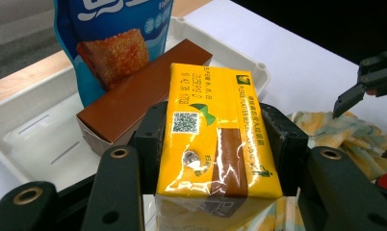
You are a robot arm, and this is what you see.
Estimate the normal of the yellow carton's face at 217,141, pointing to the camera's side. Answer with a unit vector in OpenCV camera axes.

(0.11, -0.61, -0.78)

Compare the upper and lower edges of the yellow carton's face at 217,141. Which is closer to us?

lower

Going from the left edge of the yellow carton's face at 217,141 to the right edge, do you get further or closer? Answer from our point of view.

further

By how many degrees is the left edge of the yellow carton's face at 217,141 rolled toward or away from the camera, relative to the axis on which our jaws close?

toward by 5°

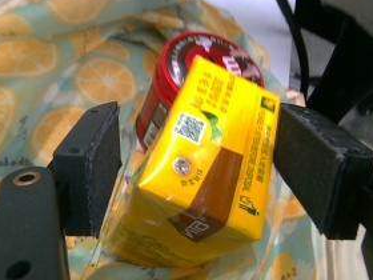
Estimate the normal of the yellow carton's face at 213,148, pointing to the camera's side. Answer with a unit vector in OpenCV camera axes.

(0.34, -0.46, -0.82)

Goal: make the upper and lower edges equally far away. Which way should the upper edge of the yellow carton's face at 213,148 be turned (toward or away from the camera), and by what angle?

turn it toward the camera by 29°

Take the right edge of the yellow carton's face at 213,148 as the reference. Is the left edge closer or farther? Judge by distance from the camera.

closer

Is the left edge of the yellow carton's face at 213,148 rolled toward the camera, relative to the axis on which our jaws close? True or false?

true

